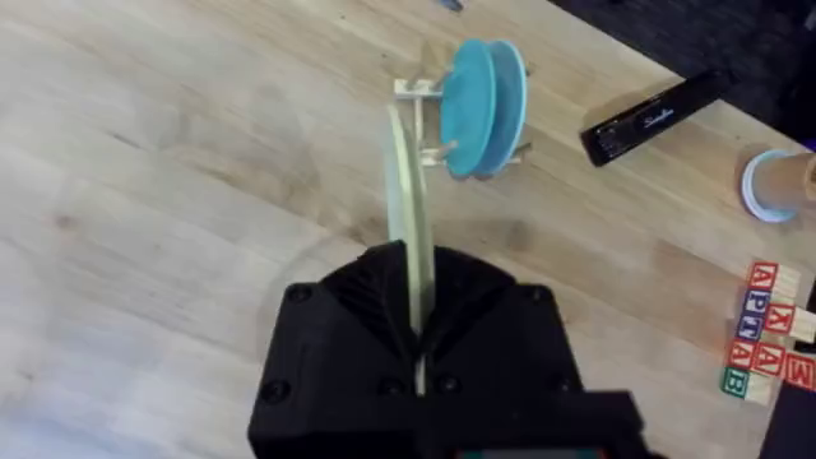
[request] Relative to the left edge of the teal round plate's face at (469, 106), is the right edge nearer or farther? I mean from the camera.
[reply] nearer
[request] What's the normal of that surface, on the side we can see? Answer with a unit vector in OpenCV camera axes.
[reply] [-0.95, 0.00, -0.30]
